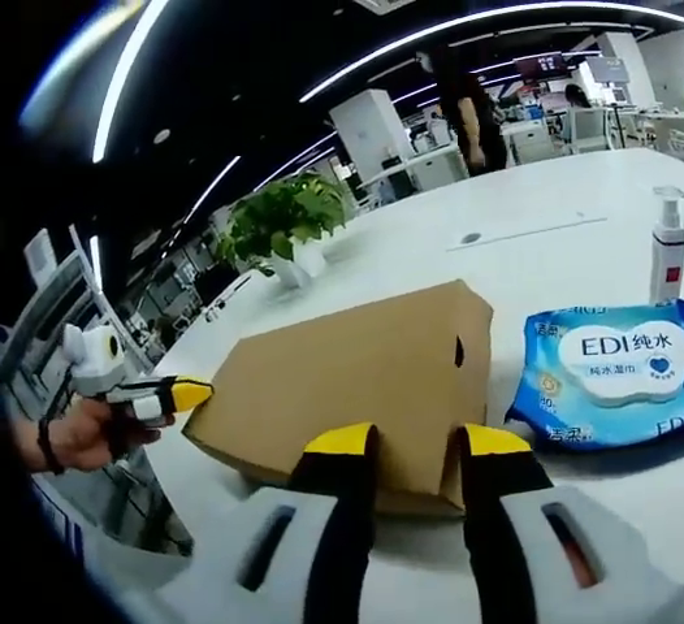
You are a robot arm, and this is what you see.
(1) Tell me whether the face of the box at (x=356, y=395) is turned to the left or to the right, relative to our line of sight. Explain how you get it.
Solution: Normal (right, down, forward): [-0.54, -0.70, -0.46]
Result: To the left
